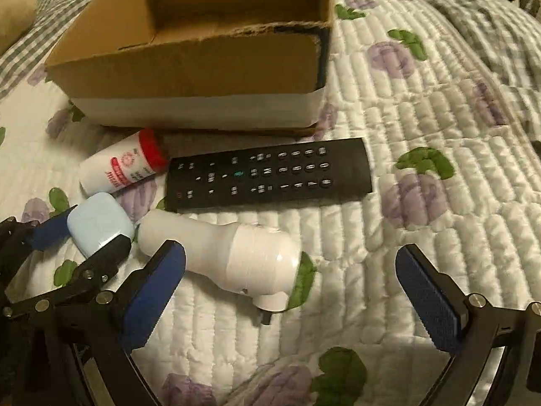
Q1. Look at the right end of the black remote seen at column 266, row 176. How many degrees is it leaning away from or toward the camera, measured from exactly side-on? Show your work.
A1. Ends: right column 370, row 164; left column 163, row 188
Axis, left to right (right, down, forward): [0.99, -0.11, -0.13]
Result: Toward by 9 degrees

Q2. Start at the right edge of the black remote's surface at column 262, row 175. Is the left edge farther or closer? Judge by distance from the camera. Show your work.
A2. Normal (right, down, forward): [-0.16, -0.27, -0.95]
Result: Farther

